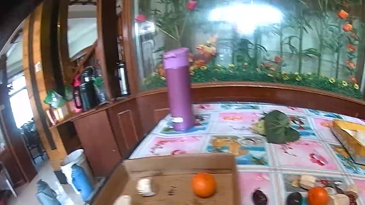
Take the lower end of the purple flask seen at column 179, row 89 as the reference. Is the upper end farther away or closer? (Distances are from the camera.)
closer
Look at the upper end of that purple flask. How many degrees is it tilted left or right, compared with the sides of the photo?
left by 7 degrees
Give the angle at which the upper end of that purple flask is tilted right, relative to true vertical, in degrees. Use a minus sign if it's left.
-2
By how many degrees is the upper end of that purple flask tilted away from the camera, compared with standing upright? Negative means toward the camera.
1
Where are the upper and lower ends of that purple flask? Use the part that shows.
column 174, row 48 and column 185, row 130
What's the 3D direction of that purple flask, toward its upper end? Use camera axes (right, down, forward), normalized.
x=-0.16, y=-0.96, z=-0.22
